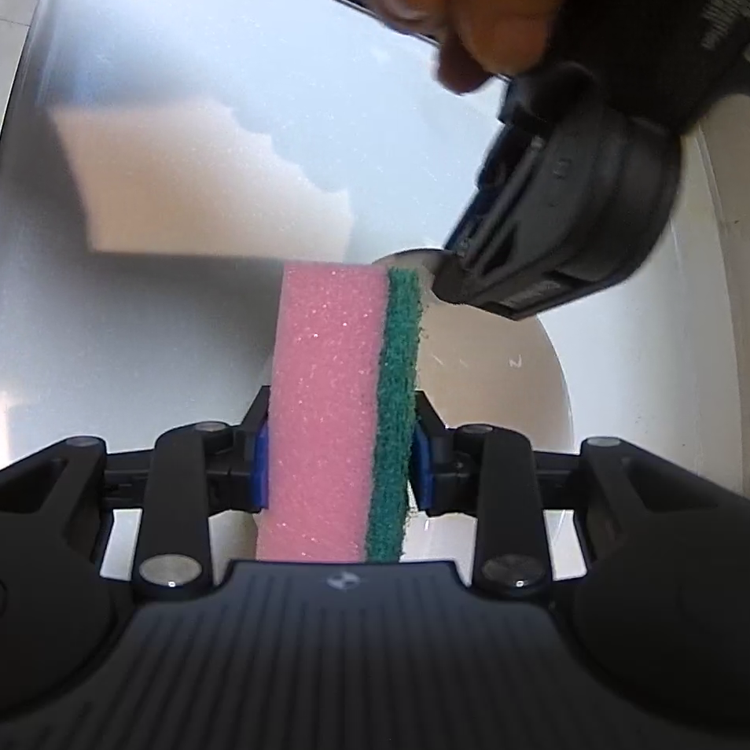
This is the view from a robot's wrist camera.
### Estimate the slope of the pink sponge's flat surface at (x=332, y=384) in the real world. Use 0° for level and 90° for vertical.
37 degrees

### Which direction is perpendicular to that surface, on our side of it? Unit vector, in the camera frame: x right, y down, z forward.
x=0.00, y=-0.10, z=-1.00

